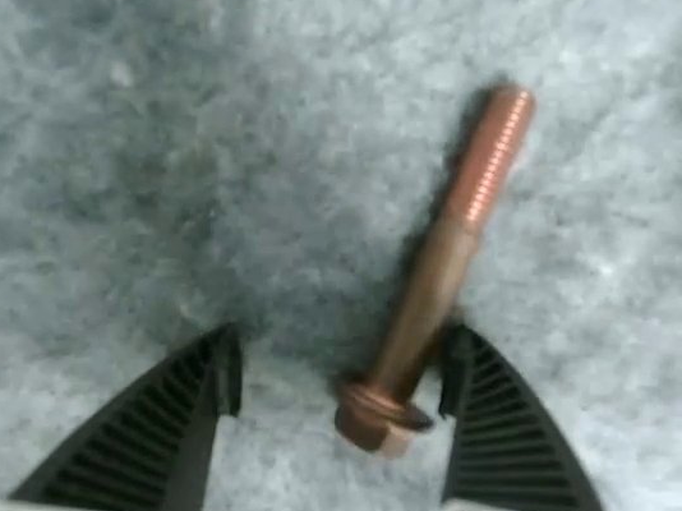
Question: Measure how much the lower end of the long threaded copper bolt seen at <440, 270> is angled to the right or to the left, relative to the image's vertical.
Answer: 24 deg to the left

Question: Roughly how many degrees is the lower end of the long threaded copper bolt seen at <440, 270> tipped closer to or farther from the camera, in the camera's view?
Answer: 0 deg

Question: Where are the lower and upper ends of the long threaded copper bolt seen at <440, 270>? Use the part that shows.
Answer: <362, 448> and <520, 87>

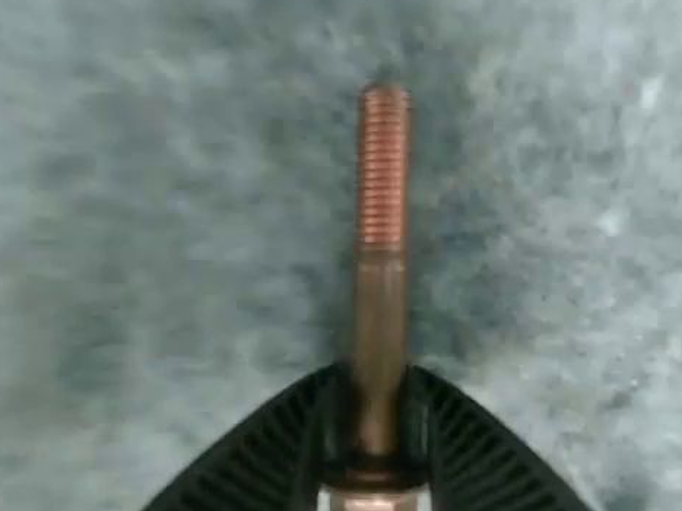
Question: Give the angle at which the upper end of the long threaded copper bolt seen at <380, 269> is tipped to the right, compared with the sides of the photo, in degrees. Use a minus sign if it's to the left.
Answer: 2

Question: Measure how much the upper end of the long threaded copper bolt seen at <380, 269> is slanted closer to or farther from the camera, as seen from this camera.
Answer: 12 deg farther from the camera

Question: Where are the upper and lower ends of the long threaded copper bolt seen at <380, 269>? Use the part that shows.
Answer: <387, 85> and <374, 454>

